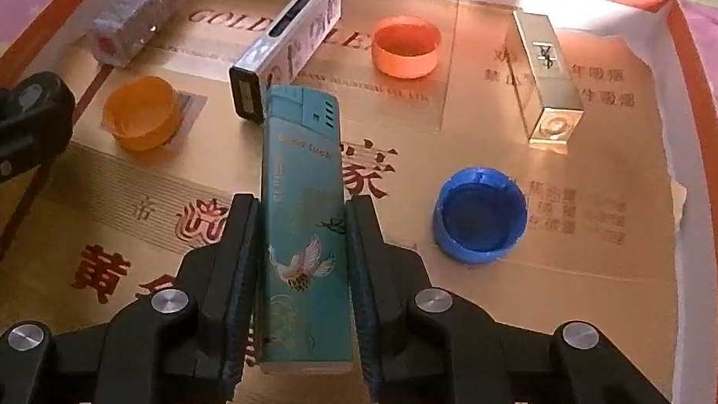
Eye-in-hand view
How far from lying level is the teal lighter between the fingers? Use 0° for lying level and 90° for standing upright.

0 degrees

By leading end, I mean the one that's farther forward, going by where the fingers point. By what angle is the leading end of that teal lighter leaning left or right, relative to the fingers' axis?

left by 2 degrees

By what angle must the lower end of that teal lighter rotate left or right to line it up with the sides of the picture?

turn it left by 2 degrees

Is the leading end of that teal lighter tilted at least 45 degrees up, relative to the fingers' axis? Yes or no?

no

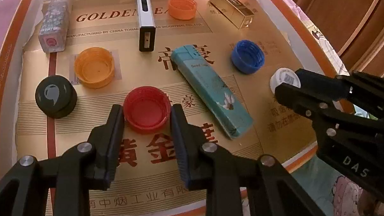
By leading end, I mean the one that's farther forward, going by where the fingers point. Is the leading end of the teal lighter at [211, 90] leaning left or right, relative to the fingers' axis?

left

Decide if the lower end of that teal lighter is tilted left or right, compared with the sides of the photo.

right

